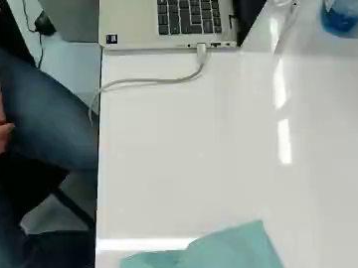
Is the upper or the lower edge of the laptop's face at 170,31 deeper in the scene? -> Upper
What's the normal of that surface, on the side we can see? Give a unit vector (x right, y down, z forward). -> (-0.03, -0.56, -0.83)
